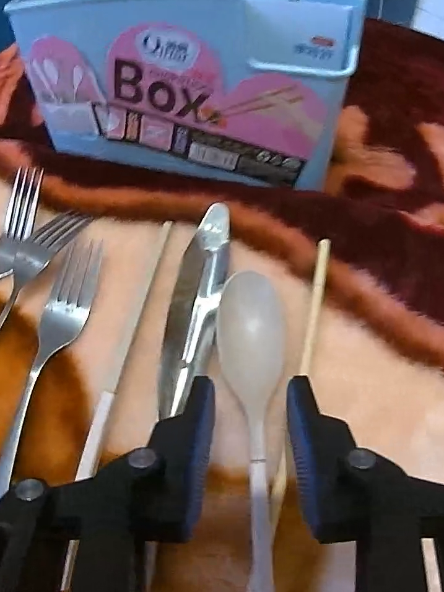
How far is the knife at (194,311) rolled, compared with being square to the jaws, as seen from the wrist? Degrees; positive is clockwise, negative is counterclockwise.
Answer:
12
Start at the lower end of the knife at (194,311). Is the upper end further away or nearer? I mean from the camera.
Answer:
further away
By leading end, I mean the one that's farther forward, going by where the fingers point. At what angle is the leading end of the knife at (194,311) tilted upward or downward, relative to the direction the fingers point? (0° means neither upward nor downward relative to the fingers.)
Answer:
up by 48 deg
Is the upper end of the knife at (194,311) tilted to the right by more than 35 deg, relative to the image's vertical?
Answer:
no
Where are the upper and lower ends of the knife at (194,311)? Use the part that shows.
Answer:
(222,203) and (168,420)
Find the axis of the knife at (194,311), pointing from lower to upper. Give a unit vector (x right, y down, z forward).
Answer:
[0.19, -0.88, 0.42]
